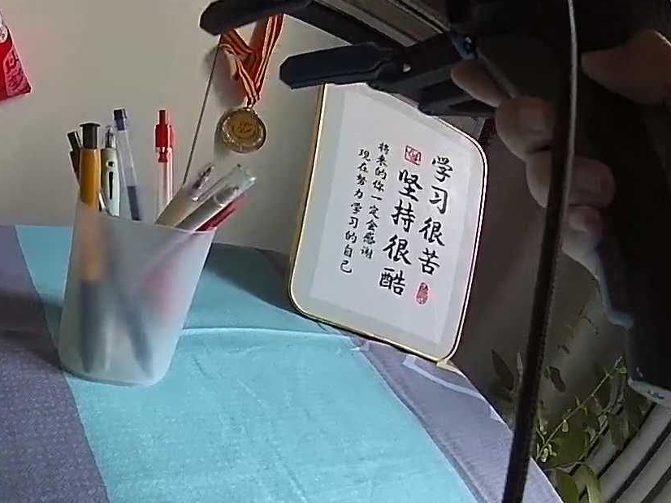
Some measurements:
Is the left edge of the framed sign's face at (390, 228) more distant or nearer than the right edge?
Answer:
Nearer.
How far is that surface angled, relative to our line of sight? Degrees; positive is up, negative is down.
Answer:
6
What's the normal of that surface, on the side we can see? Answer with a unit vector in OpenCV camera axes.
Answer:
x=0.43, y=-0.05, z=-0.90
